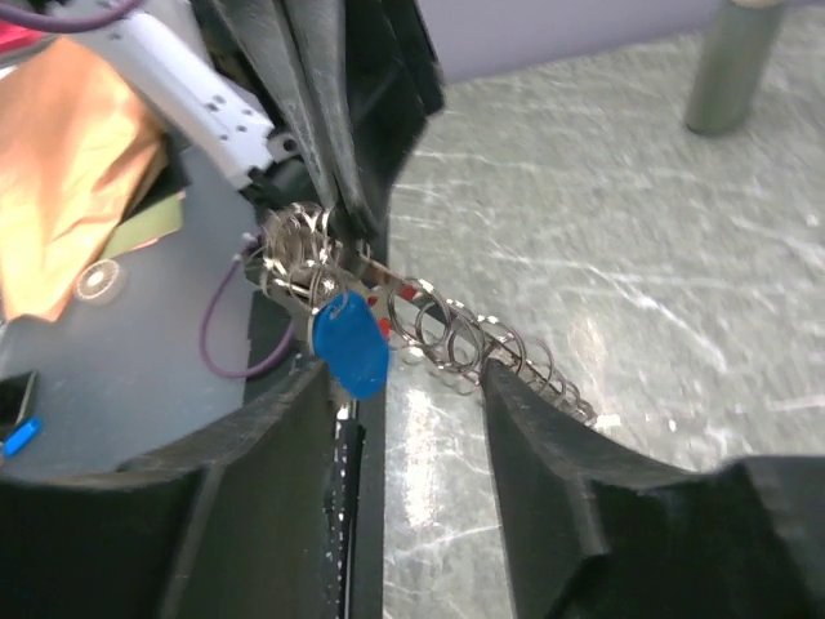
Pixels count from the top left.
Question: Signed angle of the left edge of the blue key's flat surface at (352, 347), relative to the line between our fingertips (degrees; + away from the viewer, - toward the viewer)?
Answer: -28

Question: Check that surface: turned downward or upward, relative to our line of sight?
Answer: down

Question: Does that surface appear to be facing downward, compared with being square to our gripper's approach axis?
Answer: no

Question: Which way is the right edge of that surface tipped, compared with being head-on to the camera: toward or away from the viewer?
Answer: away

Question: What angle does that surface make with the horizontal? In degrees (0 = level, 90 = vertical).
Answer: 72°

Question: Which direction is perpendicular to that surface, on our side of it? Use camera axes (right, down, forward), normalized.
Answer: (0.44, 0.46, -0.77)

